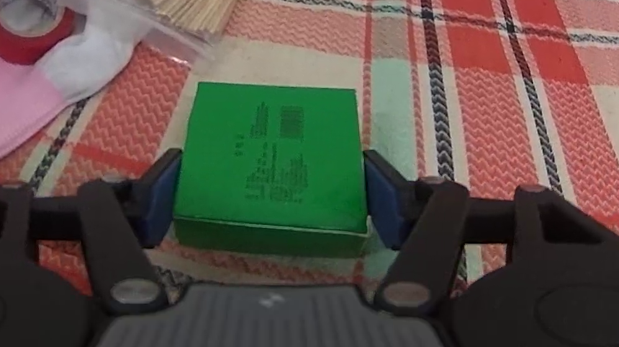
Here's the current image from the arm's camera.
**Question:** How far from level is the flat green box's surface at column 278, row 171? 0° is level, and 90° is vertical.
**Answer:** 2°

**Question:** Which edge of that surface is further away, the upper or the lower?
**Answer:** the upper edge

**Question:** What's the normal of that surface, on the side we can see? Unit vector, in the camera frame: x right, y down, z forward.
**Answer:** [0.06, -0.57, -0.82]

